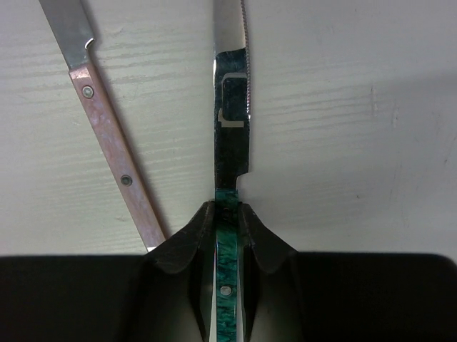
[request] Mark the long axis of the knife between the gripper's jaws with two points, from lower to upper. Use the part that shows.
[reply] (223, 341) and (235, 0)
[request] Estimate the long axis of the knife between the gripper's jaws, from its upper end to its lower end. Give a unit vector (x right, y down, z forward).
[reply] x=-0.03, y=0.98, z=0.22
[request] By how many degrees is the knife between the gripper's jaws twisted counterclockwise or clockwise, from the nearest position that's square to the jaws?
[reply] Clockwise by 3 degrees
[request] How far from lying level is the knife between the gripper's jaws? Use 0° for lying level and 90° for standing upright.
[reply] 2 degrees
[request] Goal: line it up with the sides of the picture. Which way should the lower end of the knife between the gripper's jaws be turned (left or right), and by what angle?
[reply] Turn it right by 2 degrees
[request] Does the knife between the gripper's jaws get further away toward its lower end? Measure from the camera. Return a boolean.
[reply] True
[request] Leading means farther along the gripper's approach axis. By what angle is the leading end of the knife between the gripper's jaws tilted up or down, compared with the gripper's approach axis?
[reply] Up by 53 degrees
